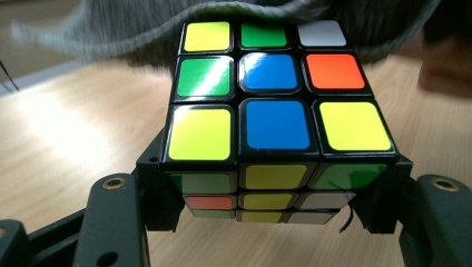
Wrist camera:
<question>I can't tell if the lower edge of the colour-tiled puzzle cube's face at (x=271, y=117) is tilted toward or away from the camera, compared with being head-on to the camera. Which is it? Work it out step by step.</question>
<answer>Normal (right, down, forward): (-0.04, -0.47, -0.88)
Result: toward</answer>
